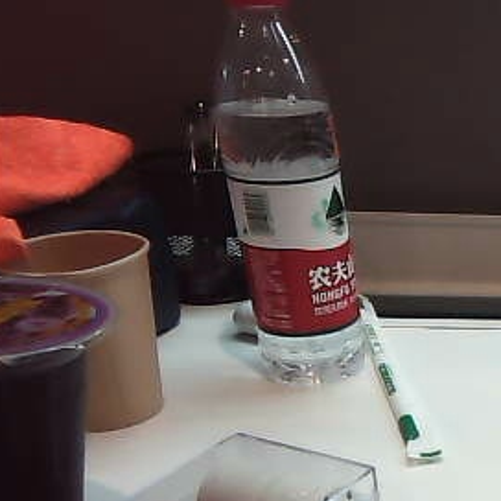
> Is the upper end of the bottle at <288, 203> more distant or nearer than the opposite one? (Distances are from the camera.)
nearer
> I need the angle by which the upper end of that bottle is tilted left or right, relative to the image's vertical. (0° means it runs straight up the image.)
10° left
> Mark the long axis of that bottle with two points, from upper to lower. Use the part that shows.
<253, 0> and <320, 382>
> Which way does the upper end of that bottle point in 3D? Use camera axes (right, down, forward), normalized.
(-0.14, -0.96, -0.24)
